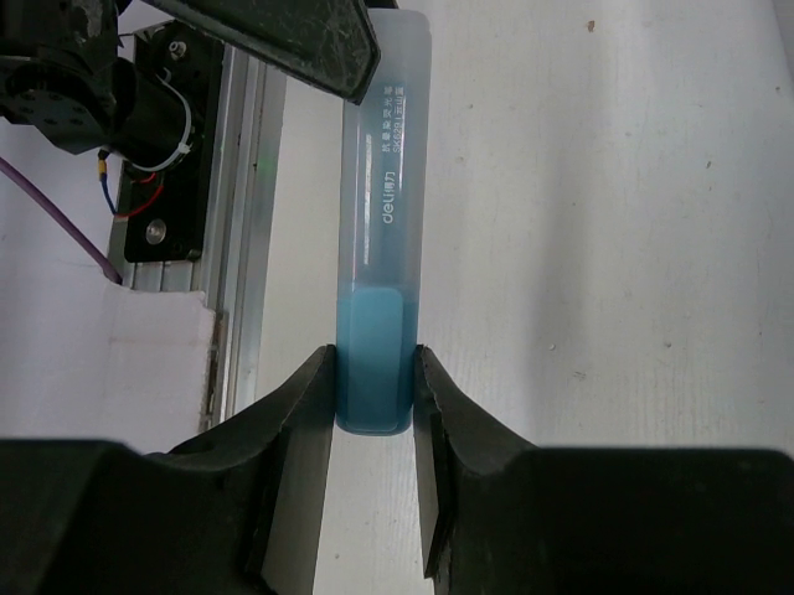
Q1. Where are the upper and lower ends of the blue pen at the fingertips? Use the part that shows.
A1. (399, 10) and (371, 434)

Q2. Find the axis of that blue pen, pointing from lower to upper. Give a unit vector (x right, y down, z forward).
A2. x=0.07, y=-1.00, z=-0.05

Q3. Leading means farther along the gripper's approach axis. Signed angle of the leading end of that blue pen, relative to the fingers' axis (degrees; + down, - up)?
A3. -43

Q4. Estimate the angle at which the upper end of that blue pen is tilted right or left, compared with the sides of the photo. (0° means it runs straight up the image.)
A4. Right by 4°.

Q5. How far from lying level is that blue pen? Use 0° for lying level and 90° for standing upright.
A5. 10°.

